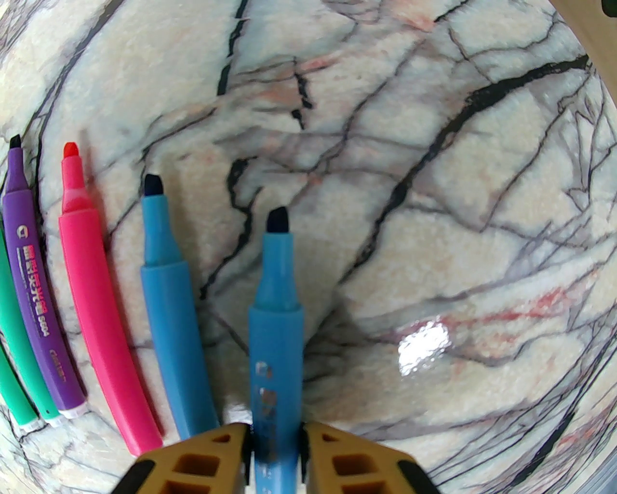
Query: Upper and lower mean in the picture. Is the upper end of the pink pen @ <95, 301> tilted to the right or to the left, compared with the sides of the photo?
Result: to the left
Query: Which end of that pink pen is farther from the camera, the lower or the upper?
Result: the lower end
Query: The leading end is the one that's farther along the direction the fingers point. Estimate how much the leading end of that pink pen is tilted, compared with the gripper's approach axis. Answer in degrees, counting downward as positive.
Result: -68
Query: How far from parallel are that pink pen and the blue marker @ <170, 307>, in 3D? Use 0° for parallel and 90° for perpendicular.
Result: 3 degrees
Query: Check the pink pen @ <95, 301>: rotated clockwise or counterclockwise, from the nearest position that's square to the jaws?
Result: counterclockwise
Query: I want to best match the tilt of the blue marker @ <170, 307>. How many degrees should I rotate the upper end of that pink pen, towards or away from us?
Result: turn it 1 degree towards us
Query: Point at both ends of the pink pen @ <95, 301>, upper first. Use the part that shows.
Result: <71, 142> and <151, 451>
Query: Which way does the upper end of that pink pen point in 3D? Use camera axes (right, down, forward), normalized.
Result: x=-0.17, y=-0.98, z=-0.11
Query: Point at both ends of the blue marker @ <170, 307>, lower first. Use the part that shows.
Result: <202, 436> and <151, 174>
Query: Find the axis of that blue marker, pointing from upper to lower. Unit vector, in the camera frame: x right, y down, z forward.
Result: x=0.12, y=0.99, z=0.09
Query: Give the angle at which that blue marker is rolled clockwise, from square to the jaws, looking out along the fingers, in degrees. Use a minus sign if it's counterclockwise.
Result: -7
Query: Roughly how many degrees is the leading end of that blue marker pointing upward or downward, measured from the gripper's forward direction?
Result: 68 degrees upward
